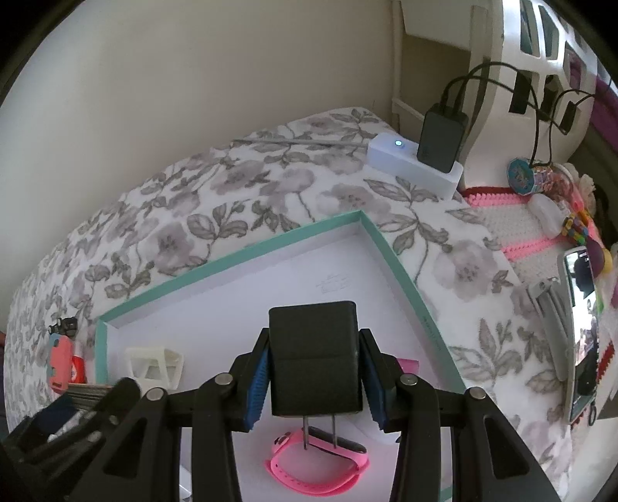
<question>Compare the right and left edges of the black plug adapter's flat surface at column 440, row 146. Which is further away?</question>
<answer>left</answer>
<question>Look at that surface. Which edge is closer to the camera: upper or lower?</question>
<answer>upper</answer>
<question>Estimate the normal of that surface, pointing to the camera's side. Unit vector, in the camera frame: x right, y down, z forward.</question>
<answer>x=-0.58, y=0.73, z=-0.36</answer>
